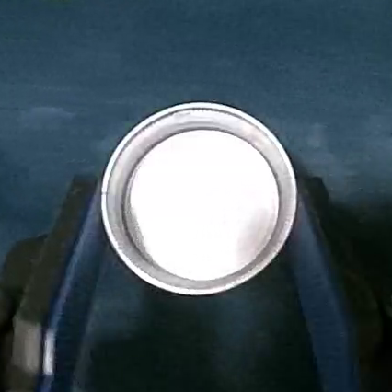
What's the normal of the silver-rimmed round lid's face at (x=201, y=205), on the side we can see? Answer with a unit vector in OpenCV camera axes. x=-0.13, y=-0.11, z=-0.99
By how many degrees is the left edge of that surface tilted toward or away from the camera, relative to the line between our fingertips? Away from the camera by 9°
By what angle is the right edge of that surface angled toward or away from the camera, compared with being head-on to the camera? Toward the camera by 7°
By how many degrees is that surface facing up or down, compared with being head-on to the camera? Up by 5°
